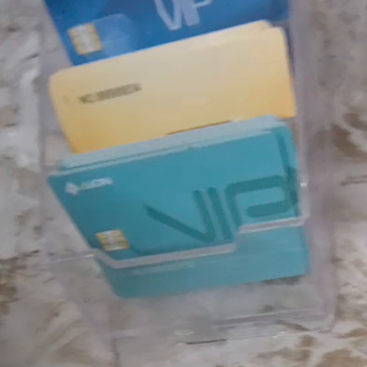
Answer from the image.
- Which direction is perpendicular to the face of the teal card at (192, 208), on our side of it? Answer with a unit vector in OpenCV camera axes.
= (-0.24, 0.47, -0.85)
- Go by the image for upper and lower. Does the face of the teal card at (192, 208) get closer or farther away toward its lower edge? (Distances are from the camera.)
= Farther away.
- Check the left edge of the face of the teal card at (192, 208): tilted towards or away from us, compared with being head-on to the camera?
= Away.
